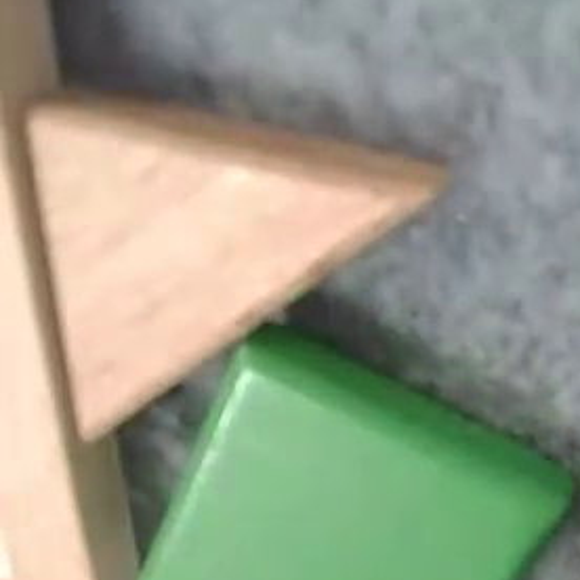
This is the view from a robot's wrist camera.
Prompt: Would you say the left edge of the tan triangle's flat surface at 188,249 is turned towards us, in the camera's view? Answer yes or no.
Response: no

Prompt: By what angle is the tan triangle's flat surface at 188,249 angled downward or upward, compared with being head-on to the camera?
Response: 23 deg downward

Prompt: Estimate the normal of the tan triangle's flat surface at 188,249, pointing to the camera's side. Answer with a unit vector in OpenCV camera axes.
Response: x=-0.40, y=0.37, z=-0.84

